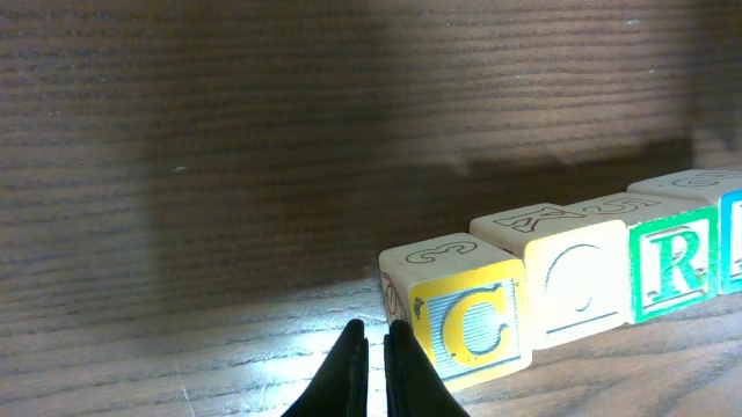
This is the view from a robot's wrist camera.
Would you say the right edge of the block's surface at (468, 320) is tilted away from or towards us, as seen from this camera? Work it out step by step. Normal (right, down, forward): [0.19, 0.07, -0.98]
Result: Away from us.
